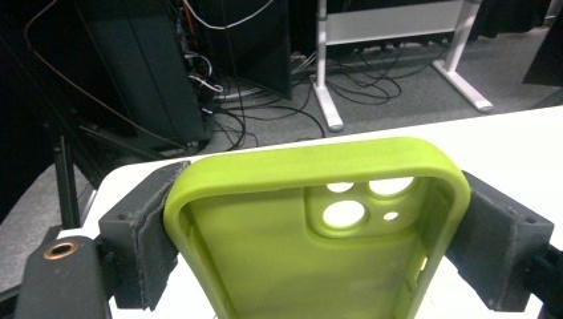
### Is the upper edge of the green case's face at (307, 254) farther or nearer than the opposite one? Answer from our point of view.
Nearer

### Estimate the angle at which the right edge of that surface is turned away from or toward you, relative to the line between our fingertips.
Away from me by 1 degree

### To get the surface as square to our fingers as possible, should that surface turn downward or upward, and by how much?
Turn it upward by 17 degrees

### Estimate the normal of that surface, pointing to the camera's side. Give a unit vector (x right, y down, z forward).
[0.02, 0.58, -0.81]

